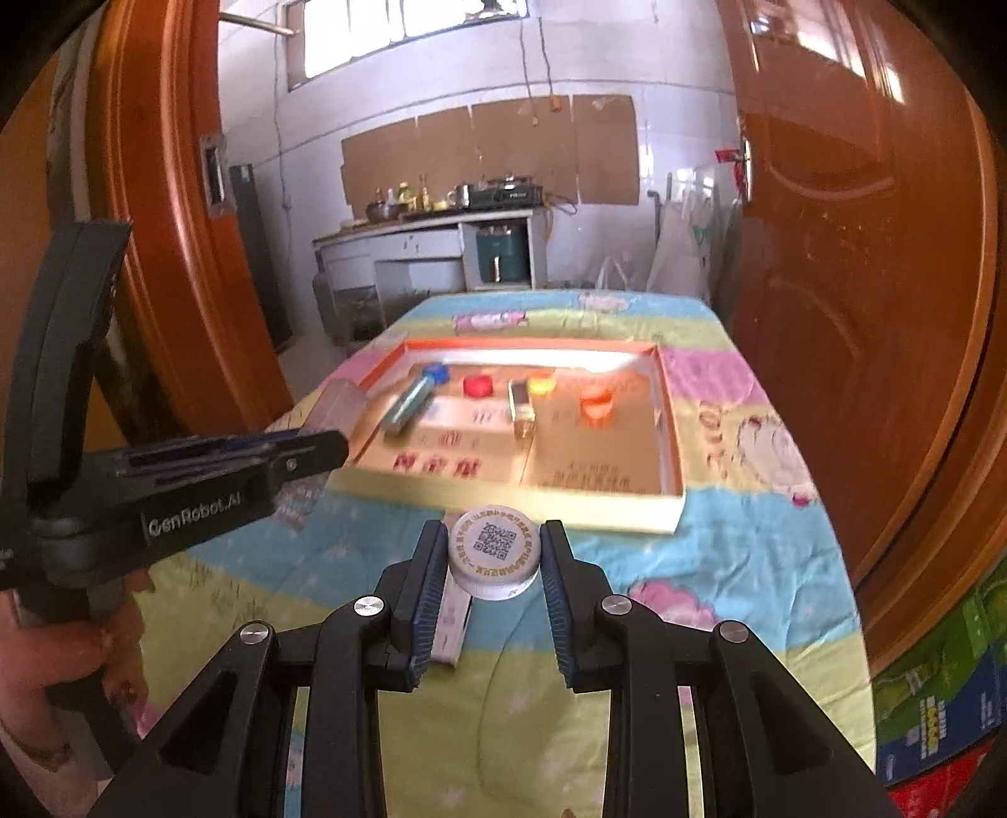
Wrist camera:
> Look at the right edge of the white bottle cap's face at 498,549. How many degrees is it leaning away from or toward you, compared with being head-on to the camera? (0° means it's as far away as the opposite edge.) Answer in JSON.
{"direction": "away", "degrees": 2}
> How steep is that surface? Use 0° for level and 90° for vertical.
14°
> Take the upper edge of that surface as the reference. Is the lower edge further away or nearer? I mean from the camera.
nearer
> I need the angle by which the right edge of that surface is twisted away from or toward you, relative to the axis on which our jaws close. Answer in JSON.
{"direction": "away", "degrees": 2}
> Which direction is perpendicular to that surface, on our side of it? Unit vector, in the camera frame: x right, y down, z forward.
[0.05, -0.71, -0.70]
